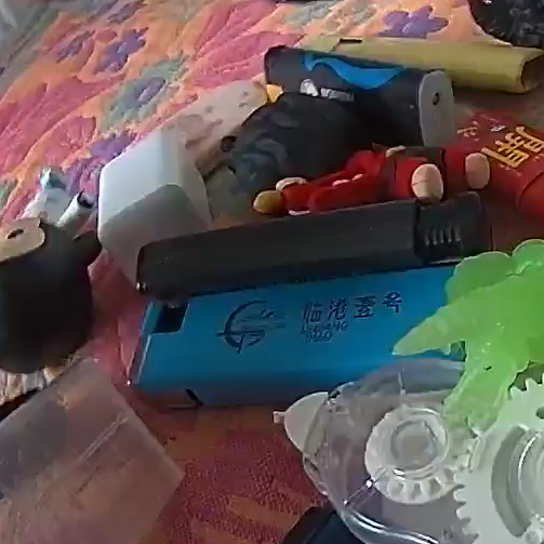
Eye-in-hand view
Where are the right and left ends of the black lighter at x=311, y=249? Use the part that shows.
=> x=488, y=225 and x=138, y=278
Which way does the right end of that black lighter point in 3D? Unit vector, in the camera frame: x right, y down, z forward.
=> [0.89, -0.12, -0.45]
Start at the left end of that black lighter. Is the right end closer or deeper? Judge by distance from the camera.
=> Closer.
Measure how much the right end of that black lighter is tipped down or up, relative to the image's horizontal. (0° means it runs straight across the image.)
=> Up by 9 degrees.
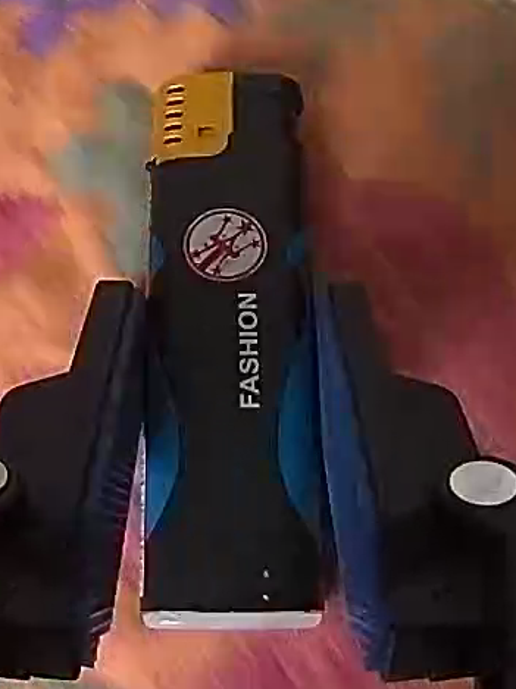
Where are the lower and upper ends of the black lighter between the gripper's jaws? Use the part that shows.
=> x=247, y=630 and x=215, y=70
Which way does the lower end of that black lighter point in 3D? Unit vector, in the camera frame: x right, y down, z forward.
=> [0.07, 0.94, -0.32]
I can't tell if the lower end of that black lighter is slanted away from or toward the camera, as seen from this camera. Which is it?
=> Toward.
